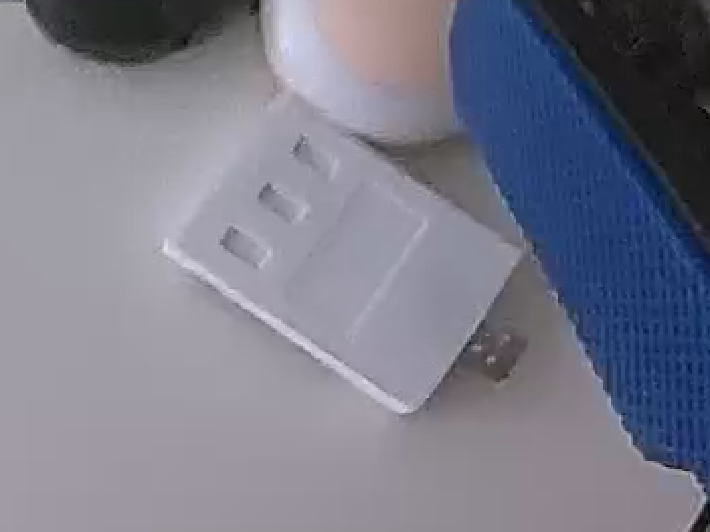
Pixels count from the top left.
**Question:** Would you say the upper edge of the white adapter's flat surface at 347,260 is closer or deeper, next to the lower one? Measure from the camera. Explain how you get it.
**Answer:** Normal (right, down, forward): [0.22, -0.17, -0.96]
Result: deeper

